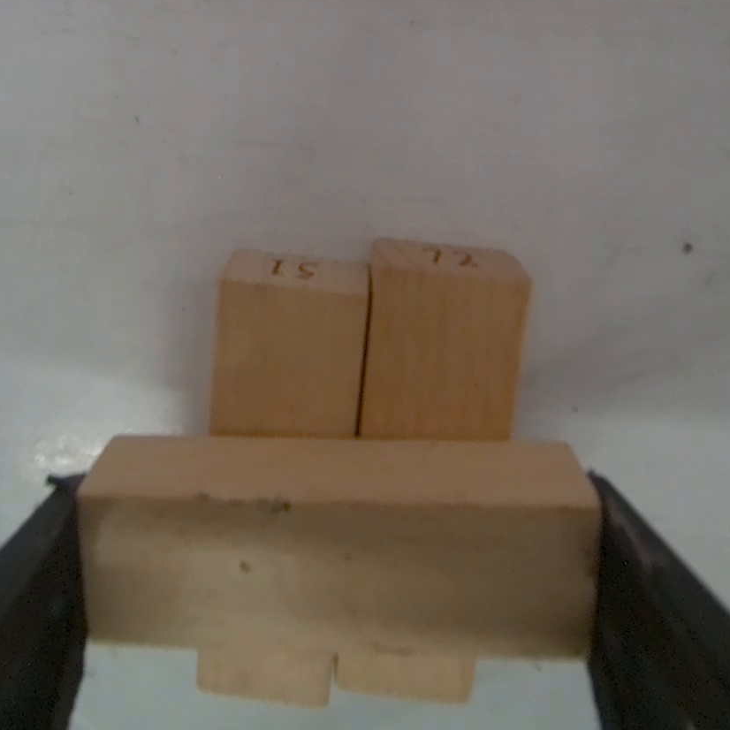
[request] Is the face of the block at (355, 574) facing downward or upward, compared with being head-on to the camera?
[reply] Down.
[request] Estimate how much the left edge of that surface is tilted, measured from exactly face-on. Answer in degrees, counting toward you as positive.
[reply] -2
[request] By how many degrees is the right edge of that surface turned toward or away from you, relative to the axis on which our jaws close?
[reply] 4° toward.
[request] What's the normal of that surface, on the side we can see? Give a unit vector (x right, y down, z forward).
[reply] [0.00, 0.45, -0.89]
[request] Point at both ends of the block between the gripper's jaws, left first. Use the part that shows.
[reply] (68, 544) and (607, 555)
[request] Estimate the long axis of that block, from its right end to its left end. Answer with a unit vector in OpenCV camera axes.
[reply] [-1.00, 0.01, 0.01]
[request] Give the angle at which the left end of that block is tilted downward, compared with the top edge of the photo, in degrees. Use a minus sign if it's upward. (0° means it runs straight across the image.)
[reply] -1
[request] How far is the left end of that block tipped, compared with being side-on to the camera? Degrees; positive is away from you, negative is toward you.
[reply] 3
